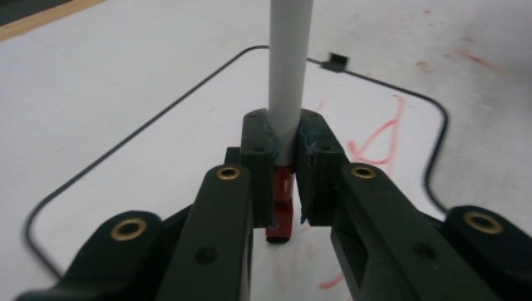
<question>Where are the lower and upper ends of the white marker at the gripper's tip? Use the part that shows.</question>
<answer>(282,166) and (292,0)</answer>
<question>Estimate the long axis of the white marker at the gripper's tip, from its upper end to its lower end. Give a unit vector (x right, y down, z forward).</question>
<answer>[-0.03, 0.89, 0.45]</answer>
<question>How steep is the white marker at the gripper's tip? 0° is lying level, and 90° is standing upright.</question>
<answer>68 deg</answer>
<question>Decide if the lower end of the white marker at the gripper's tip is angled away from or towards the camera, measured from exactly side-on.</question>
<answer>Away</answer>
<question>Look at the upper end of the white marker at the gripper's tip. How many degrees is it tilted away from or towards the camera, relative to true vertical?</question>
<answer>Away by 22 deg</answer>
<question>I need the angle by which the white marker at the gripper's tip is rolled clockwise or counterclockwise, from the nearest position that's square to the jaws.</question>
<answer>Clockwise by 1 deg</answer>
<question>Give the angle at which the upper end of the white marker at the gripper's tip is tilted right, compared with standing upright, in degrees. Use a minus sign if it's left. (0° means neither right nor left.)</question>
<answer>2</answer>
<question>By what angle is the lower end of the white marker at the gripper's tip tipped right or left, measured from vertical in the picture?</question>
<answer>Left by 3 deg</answer>
